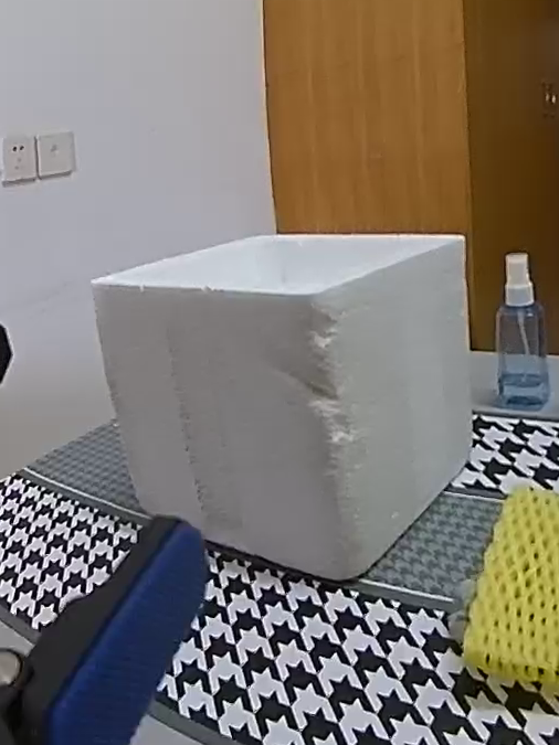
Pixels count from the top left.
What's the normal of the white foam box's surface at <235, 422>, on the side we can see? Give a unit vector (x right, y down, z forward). x=-0.59, y=0.32, z=-0.74
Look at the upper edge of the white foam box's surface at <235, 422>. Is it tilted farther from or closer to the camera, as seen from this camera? Closer to the camera.
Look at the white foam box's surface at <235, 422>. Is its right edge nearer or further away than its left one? Nearer.
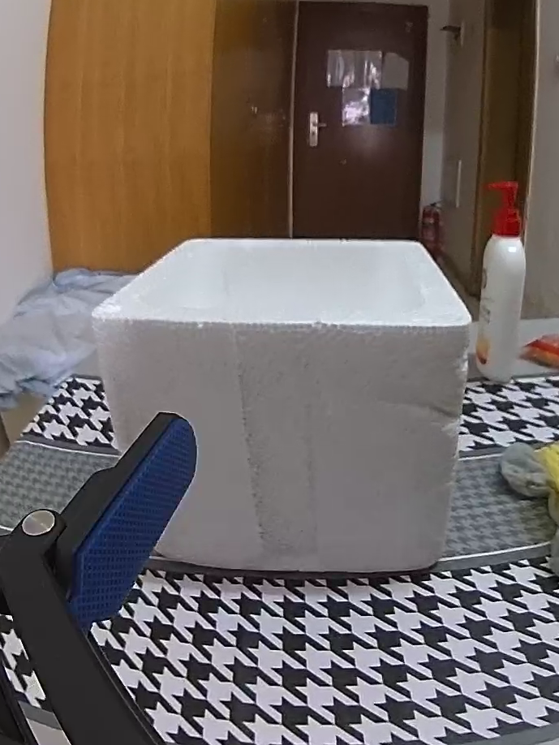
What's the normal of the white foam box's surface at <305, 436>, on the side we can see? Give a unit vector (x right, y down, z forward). x=-0.08, y=0.45, z=-0.89
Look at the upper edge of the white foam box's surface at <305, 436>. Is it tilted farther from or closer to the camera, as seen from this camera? Closer to the camera.
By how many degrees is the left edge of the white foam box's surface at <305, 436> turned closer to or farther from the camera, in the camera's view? Farther from the camera by 2 deg.
